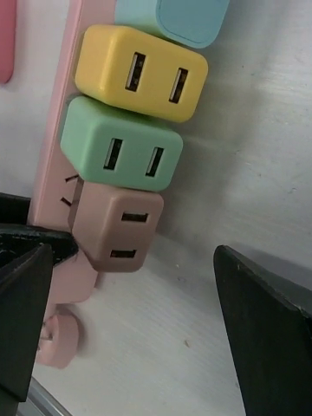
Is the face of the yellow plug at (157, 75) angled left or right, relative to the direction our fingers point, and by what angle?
Right by 25°
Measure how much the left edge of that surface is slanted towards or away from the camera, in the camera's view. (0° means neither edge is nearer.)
Towards by 27°
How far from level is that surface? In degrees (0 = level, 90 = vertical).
64°
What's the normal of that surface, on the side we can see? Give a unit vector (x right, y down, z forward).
[0.44, 0.42, -0.79]
